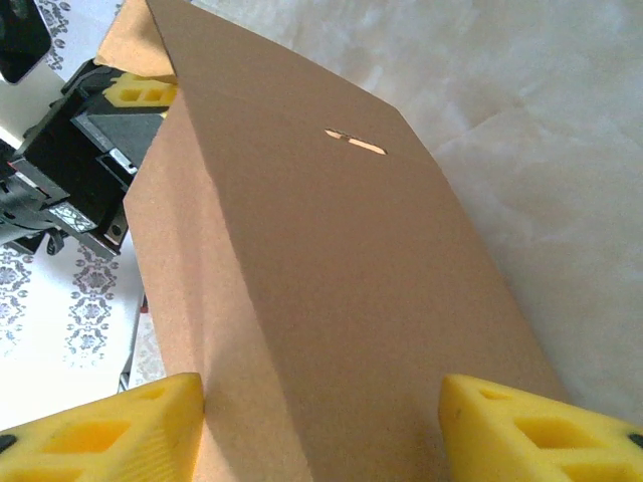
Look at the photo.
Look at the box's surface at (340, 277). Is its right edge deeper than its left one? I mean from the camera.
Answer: Yes.
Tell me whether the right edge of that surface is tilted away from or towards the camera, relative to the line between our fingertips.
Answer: Away.
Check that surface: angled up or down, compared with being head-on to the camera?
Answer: Up.
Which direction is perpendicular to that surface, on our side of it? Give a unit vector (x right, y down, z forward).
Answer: x=0.62, y=-0.53, z=-0.58
